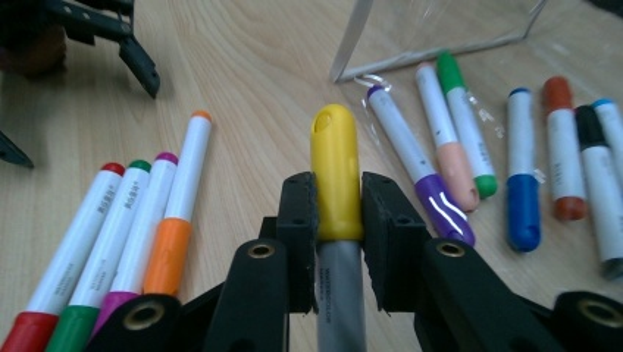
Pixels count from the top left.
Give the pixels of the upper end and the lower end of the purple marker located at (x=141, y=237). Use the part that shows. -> (x=171, y=153) and (x=106, y=334)
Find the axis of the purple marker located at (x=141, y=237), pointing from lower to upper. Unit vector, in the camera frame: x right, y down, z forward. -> [0.01, -0.79, 0.61]
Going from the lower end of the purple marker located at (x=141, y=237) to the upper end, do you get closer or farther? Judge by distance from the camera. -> farther
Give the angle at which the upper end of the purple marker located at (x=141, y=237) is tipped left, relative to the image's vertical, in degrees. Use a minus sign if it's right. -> -20
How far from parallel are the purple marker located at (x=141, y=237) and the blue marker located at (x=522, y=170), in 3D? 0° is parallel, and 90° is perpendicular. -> 19 degrees
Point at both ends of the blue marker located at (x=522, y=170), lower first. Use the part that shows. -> (x=525, y=251) and (x=518, y=88)
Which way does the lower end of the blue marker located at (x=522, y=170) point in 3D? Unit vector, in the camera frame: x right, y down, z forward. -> [-0.33, 0.77, -0.55]
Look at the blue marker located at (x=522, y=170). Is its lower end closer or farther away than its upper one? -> closer
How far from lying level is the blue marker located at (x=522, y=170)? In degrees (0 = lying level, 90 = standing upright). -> 0 degrees
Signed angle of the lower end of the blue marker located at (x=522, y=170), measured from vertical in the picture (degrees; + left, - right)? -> -2
